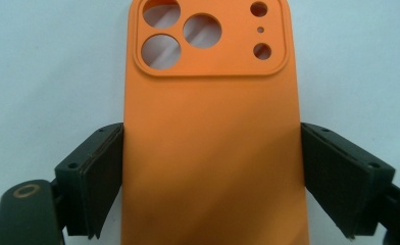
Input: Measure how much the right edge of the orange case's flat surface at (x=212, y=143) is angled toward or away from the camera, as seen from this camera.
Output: 6 deg away from the camera
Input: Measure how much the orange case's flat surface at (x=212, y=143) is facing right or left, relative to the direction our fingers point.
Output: 0 deg
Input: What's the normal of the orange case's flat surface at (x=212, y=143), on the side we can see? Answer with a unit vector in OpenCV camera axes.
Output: (0.06, -0.13, -0.99)
